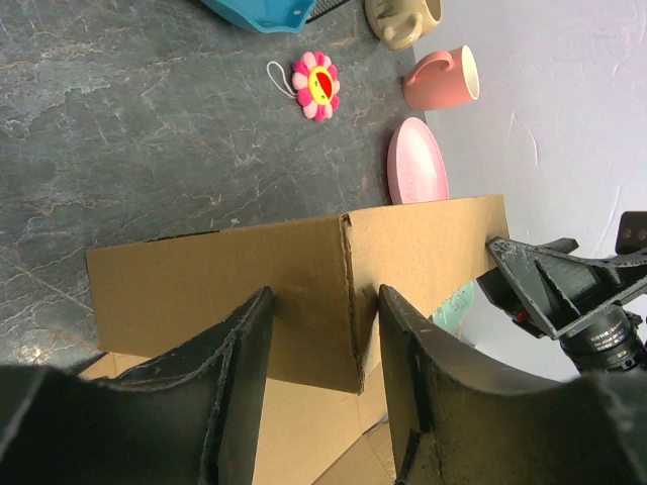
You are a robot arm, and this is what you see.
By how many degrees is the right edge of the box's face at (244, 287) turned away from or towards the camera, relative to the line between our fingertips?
33° towards.

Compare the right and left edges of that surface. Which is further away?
Left.

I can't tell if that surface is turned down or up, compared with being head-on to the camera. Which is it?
Down.

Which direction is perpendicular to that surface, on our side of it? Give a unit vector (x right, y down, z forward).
x=-0.56, y=0.09, z=-0.82

